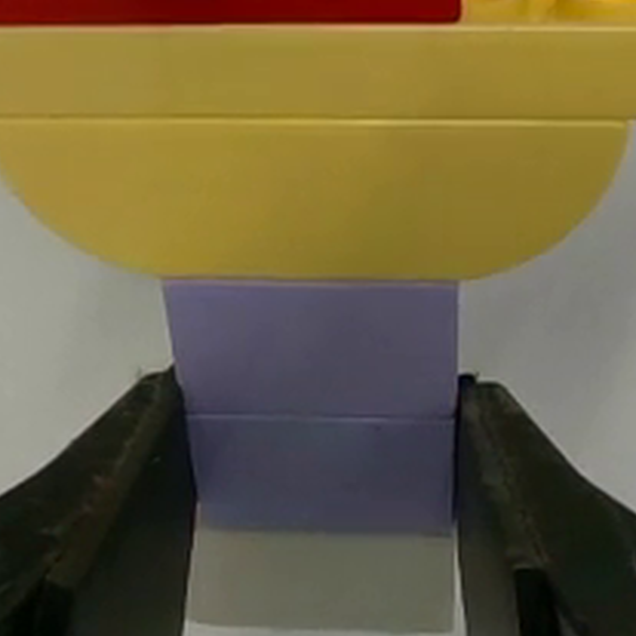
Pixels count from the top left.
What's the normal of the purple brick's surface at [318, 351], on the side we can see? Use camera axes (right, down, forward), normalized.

x=-0.09, y=0.56, z=-0.82

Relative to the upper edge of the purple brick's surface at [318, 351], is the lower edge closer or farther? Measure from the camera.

Farther

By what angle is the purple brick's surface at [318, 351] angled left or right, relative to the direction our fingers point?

Left by 3°

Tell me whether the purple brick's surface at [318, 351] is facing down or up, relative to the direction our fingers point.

Up

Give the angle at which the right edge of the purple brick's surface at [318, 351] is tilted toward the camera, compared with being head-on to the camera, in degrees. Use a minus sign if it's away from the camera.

6

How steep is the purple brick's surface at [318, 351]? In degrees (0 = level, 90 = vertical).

23°

